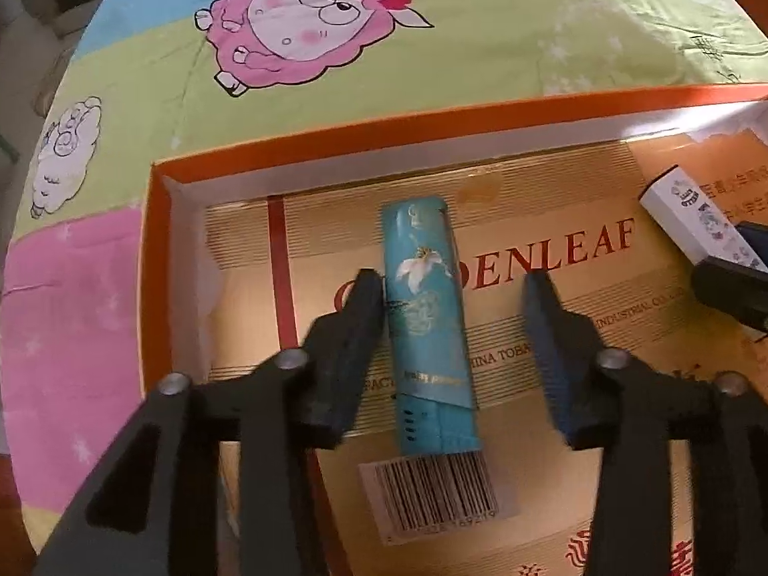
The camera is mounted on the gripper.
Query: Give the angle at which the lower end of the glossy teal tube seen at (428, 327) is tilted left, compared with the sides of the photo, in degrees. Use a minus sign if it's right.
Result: -6
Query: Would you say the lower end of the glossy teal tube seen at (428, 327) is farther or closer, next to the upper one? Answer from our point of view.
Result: closer
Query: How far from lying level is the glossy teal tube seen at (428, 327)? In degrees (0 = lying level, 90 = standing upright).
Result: 3 degrees
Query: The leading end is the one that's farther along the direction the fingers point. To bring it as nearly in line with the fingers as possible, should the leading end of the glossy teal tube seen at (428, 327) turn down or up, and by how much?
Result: turn it down by 40 degrees
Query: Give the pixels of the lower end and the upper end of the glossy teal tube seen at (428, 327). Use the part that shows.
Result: (442, 455) and (416, 196)
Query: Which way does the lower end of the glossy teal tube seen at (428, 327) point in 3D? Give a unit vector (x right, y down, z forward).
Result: x=0.04, y=0.94, z=-0.34
